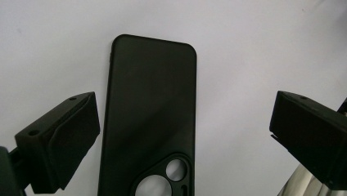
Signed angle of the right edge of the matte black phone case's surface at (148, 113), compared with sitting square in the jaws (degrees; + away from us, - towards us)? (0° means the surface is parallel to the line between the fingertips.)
15
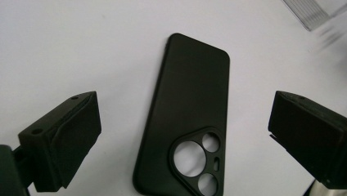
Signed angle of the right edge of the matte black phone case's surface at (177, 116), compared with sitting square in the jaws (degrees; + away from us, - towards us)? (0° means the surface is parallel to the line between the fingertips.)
18
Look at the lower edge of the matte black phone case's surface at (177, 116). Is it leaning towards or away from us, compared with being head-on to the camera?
Towards us.
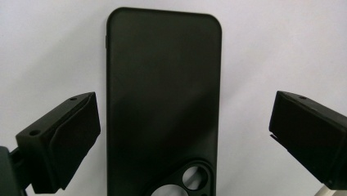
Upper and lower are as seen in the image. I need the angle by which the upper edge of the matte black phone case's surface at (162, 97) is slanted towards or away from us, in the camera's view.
4° towards us.
